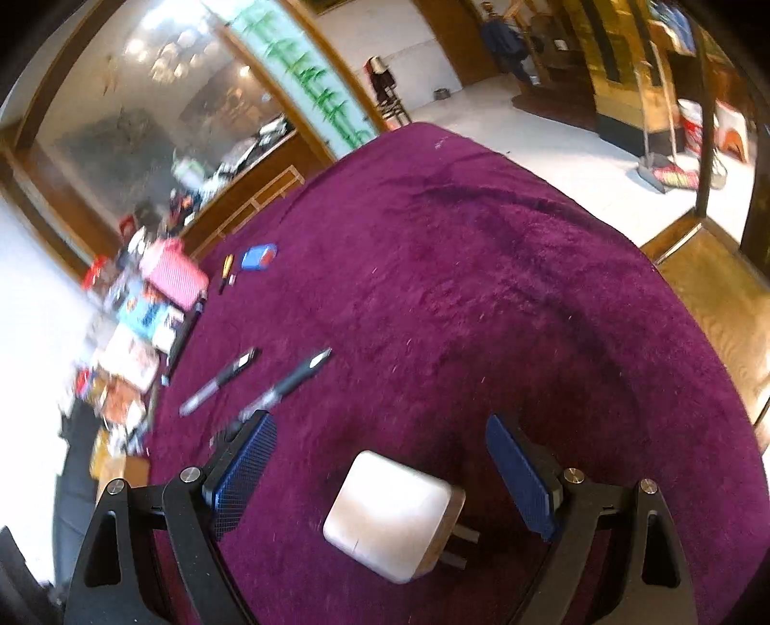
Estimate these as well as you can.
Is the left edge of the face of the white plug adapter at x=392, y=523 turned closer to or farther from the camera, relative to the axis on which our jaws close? farther from the camera
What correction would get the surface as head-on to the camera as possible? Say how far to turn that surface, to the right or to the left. turn it 27 deg to the right
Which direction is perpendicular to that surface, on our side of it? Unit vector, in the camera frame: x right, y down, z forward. x=-0.48, y=-0.58, z=-0.66
